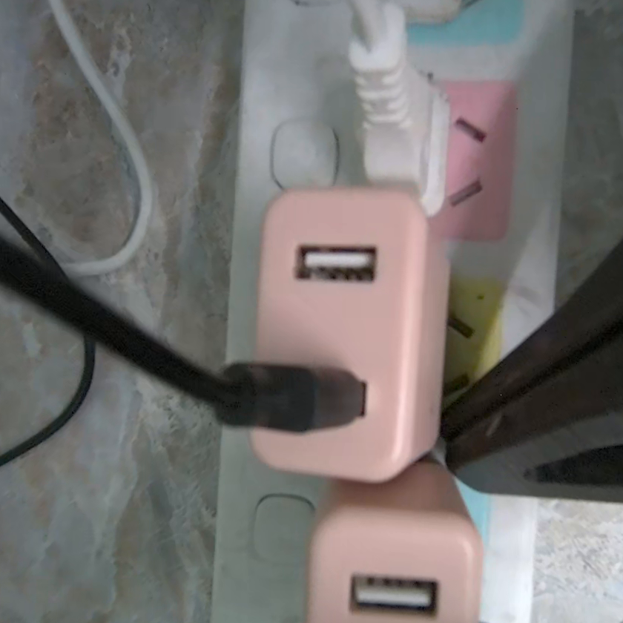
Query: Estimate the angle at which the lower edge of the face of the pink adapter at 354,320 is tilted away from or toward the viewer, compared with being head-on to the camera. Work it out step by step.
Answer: Normal (right, down, forward): [-0.34, -0.12, -0.93]
Result: 6° toward the viewer
